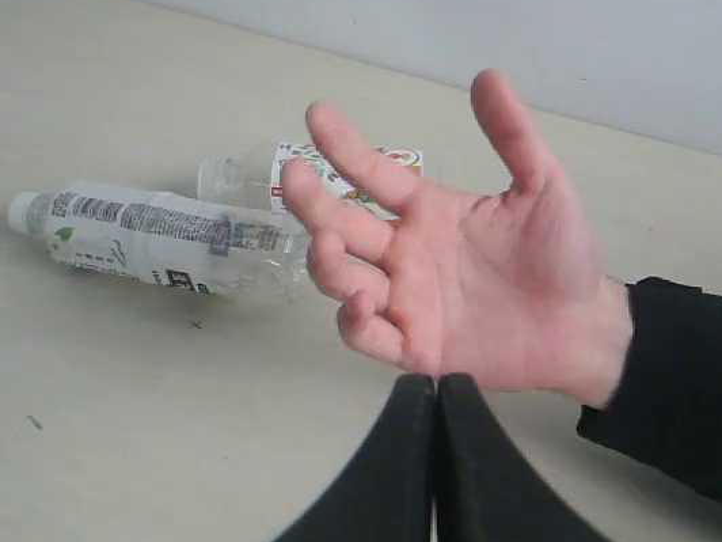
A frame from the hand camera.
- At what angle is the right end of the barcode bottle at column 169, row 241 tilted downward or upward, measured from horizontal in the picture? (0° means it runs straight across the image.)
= 12 deg downward
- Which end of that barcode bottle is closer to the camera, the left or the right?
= The right end
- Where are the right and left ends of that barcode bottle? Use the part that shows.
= column 306, row 271 and column 9, row 207
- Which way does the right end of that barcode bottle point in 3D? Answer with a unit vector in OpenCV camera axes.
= (0.95, 0.21, -0.22)
